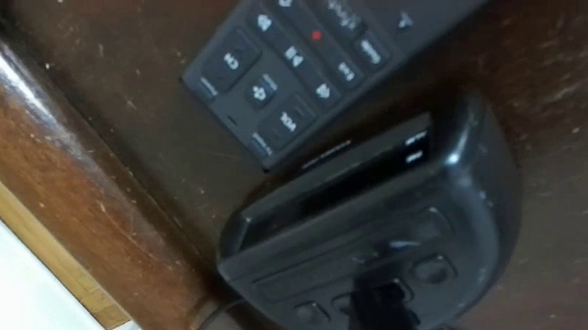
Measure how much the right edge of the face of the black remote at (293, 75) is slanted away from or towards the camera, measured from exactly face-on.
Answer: 21° towards the camera
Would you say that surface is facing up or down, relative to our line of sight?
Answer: down
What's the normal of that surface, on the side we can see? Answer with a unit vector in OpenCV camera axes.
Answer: [-0.34, 0.48, -0.81]
